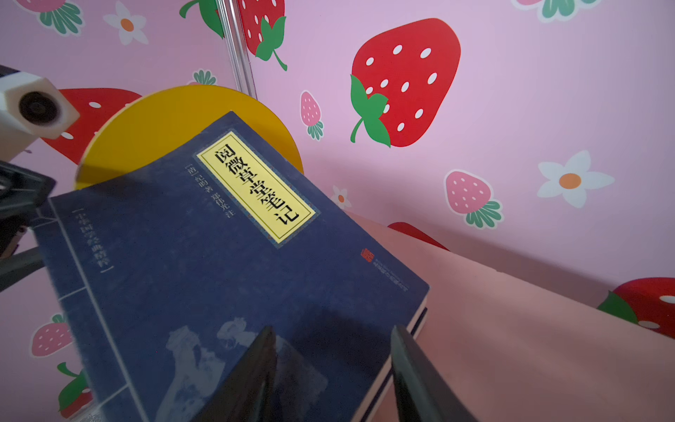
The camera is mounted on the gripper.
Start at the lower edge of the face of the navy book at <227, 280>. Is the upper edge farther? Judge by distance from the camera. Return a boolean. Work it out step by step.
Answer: Normal (right, down, forward): (0.08, -0.63, -0.77)
Result: True
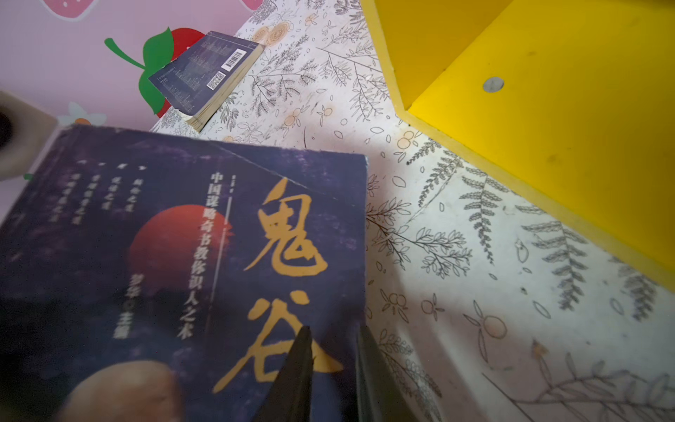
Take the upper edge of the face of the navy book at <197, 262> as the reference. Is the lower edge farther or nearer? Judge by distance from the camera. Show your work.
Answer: Normal (right, down, forward): (0.12, -0.33, -0.93)
Result: Nearer
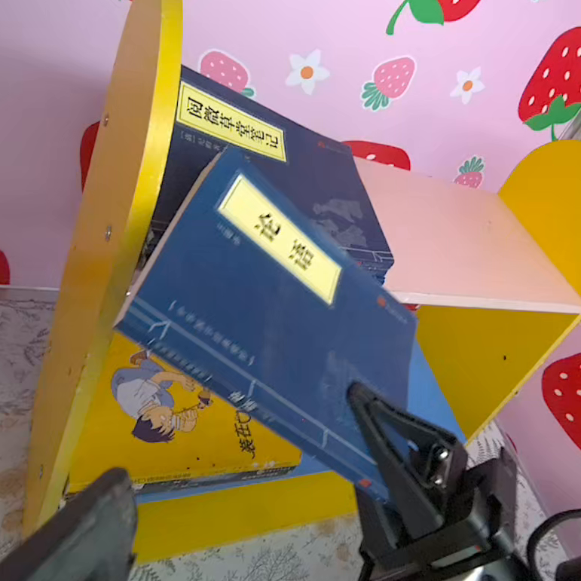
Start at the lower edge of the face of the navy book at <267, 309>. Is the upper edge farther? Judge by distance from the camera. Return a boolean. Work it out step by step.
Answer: Normal (right, down, forward): (0.64, -0.37, -0.68)
Result: True
